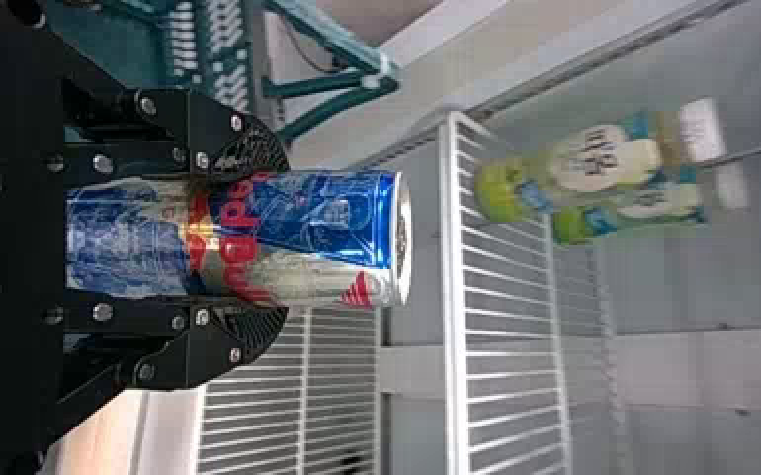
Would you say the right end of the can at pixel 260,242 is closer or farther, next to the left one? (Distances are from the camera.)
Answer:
closer
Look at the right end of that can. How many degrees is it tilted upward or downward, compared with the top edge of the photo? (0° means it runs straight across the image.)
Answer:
1 deg up
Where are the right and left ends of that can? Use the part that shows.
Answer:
411,238 and 67,246
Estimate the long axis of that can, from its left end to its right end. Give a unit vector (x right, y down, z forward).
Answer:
(0.99, -0.02, -0.12)
